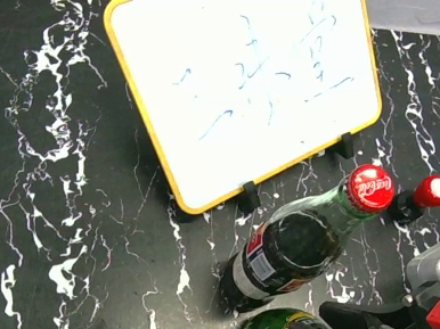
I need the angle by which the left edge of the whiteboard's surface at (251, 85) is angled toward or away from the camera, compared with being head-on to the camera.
Toward by 30 degrees
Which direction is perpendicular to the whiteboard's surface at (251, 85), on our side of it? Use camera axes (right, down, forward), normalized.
[0.45, 0.07, -0.89]
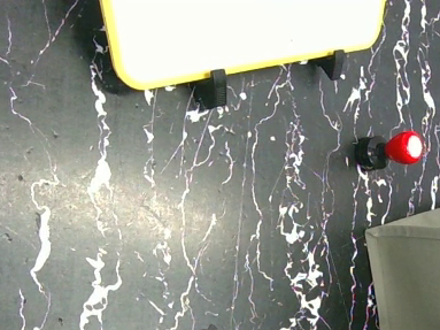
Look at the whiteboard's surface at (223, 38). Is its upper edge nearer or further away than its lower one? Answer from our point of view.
Nearer
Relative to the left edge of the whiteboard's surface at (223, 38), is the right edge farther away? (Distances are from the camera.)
Yes
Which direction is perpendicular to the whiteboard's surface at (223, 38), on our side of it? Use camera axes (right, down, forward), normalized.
[0.55, 0.39, -0.73]
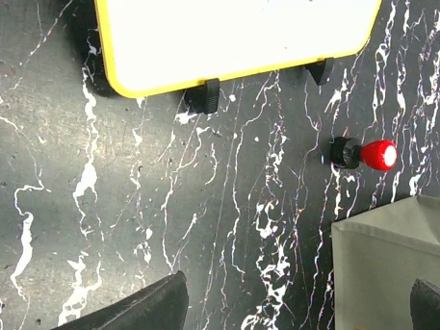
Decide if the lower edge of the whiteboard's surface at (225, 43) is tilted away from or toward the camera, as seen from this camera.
Away
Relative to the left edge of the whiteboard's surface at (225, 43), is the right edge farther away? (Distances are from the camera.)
Yes
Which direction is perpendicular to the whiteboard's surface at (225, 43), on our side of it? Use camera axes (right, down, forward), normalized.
[0.57, 0.54, -0.62]
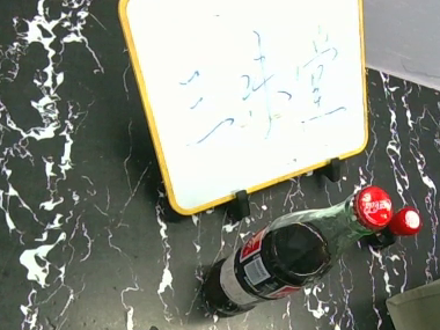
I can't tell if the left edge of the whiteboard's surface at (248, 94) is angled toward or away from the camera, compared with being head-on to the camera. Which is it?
Toward
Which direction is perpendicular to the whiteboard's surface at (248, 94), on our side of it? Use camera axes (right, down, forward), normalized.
[0.50, 0.12, -0.86]
